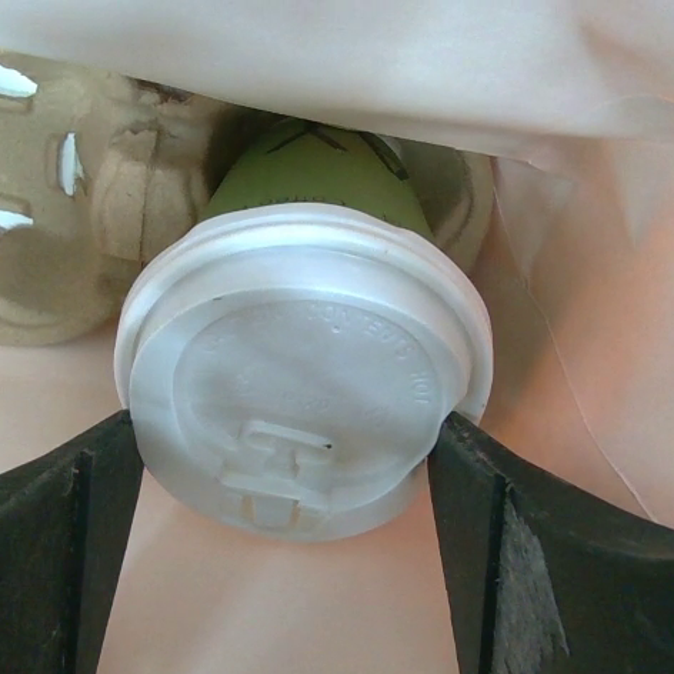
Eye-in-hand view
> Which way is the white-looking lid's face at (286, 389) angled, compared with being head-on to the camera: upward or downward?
Down
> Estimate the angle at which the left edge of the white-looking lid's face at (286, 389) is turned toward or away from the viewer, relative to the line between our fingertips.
Away by 2°
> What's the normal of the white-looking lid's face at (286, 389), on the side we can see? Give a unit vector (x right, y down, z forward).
x=0.01, y=0.54, z=-0.84
